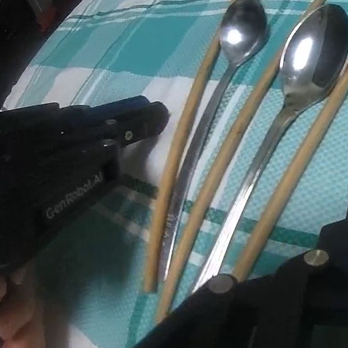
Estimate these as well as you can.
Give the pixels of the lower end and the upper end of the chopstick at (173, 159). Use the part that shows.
(148, 292) and (223, 30)
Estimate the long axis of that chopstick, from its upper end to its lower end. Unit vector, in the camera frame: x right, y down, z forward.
x=-0.27, y=0.88, z=-0.38
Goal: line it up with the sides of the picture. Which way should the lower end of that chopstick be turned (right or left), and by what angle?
Turn it right by 16 degrees.
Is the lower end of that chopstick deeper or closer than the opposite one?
Closer.
